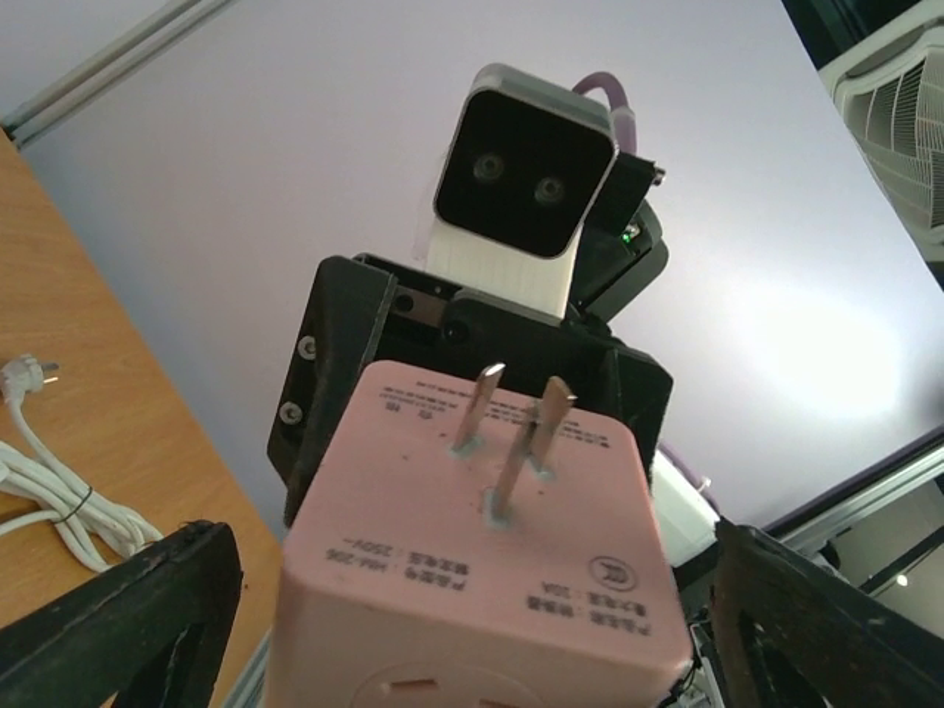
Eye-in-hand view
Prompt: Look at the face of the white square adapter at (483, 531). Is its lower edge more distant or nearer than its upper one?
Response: nearer

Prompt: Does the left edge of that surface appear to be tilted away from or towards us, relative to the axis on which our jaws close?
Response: towards

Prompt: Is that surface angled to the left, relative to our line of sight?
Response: no

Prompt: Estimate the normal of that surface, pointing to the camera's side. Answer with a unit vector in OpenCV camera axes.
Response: [0.24, -0.85, -0.47]

